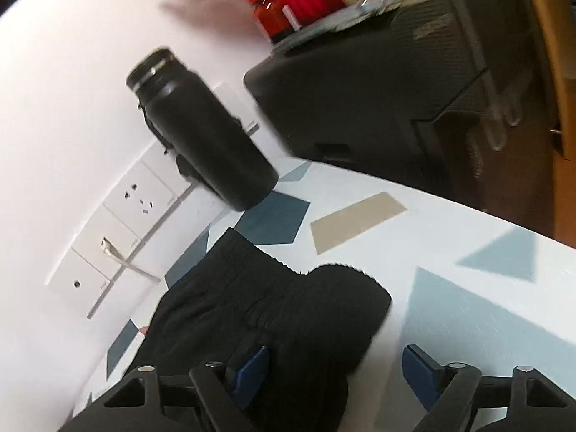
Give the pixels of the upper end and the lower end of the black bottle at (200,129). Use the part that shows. (140,62) and (262,199)
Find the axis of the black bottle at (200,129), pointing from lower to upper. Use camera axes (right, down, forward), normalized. [-0.58, -0.67, -0.46]
